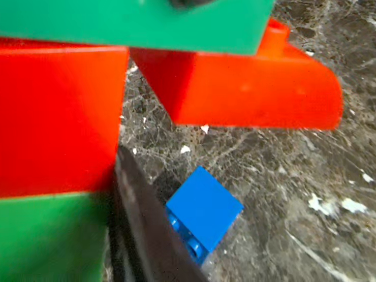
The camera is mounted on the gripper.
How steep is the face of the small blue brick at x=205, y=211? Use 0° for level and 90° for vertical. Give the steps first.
Normal (right, down, forward): x=0.22, y=-0.51, z=-0.83
Up: x=0.22, y=-0.51, z=-0.83
Result: 0 deg.
